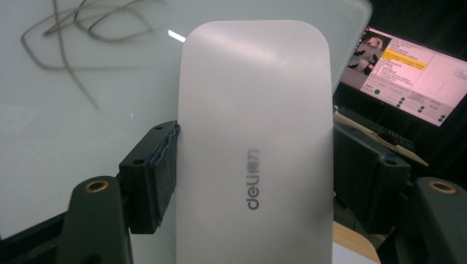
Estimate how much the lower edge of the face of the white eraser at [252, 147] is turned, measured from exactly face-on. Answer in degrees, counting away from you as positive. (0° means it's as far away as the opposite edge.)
-2
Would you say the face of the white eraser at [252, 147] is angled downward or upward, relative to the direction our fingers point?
up
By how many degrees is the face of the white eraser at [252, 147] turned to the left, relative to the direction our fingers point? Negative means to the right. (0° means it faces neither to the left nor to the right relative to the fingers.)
3
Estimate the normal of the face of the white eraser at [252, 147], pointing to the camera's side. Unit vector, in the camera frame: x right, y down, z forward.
(-0.05, -0.11, -0.99)
